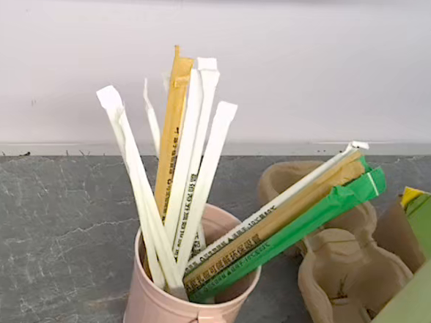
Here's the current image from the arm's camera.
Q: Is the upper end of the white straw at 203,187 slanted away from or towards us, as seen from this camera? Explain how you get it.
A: Ends: upper 226,101; lower 180,270
Axis, lower to upper (right, down, forward): (0.26, -0.95, -0.19)
Result: towards us
